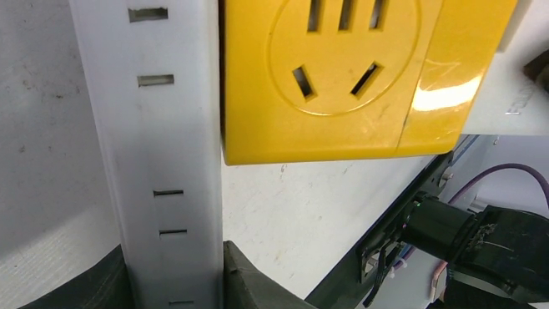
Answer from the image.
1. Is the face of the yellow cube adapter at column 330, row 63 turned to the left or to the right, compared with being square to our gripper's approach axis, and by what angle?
0 degrees
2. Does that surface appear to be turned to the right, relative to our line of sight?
Yep
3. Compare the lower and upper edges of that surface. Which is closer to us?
Upper
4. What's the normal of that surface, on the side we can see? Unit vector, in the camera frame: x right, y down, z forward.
(0.18, 0.41, -0.90)
